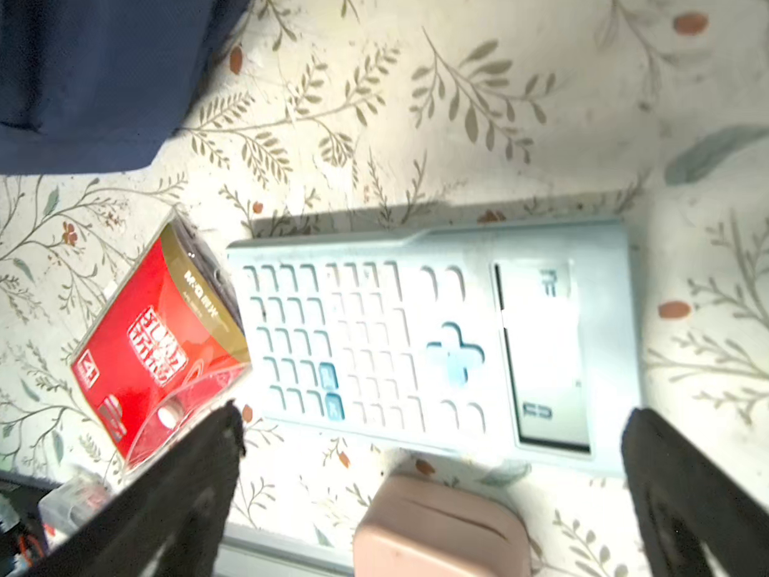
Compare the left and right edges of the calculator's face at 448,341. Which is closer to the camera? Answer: the right edge
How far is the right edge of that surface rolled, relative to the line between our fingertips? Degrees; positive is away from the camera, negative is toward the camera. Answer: -24
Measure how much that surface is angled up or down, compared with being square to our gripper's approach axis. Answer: up by 15 deg
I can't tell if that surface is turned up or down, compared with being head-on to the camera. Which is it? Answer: down
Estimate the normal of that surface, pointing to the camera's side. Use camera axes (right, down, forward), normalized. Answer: [-0.50, 0.36, -0.79]
